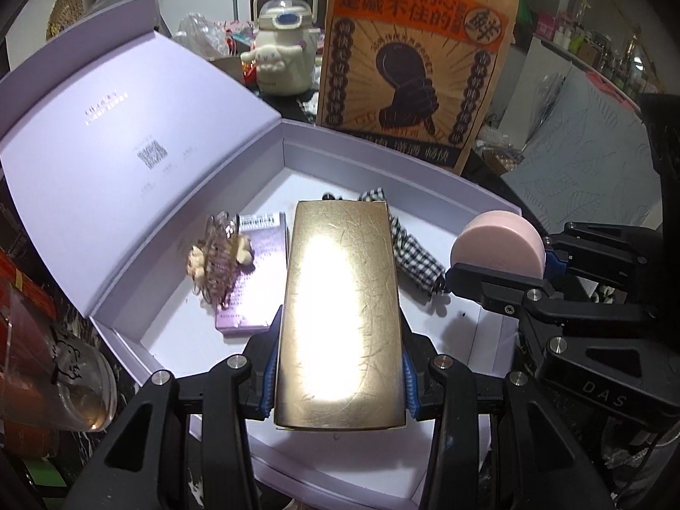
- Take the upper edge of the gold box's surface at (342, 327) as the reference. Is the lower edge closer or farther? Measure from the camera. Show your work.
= Normal (right, down, forward): x=0.03, y=-0.53, z=-0.85
Result: closer
